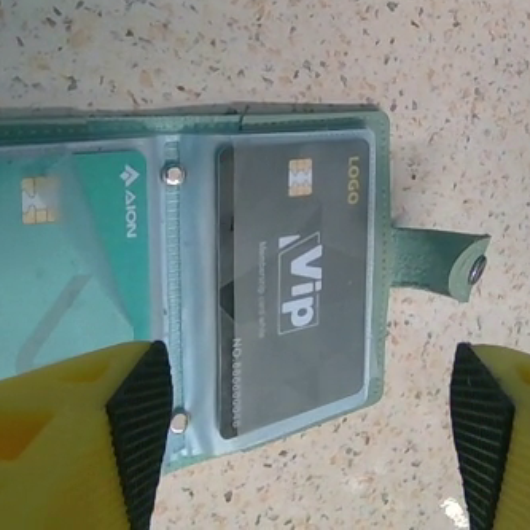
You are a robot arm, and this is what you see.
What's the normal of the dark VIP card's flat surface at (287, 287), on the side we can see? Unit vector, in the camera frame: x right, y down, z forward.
(0.50, 0.24, -0.83)
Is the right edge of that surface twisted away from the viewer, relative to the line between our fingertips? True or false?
true
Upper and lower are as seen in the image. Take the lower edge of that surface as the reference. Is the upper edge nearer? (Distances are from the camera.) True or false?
true
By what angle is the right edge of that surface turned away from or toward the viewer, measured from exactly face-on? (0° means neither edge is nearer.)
34° away from the viewer
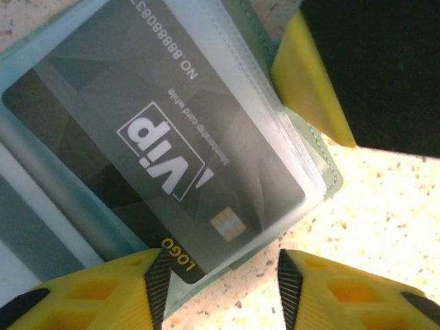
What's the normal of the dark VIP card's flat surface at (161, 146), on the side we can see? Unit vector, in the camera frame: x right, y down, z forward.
(0.19, 0.14, -0.97)
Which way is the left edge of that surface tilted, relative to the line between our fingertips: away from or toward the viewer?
toward the viewer
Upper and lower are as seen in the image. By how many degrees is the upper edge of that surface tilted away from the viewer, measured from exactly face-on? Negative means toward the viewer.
-4
